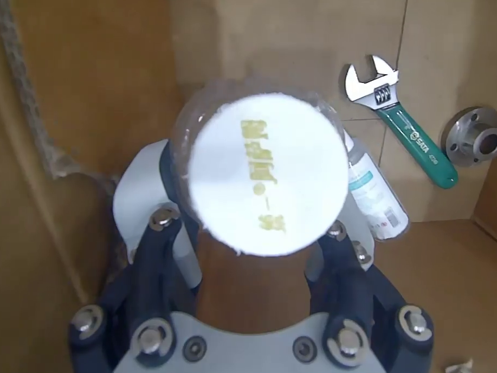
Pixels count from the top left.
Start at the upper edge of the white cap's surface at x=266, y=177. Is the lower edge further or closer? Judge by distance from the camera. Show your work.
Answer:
Normal (right, down, forward): [0.06, 0.20, -0.98]
Result: Further.
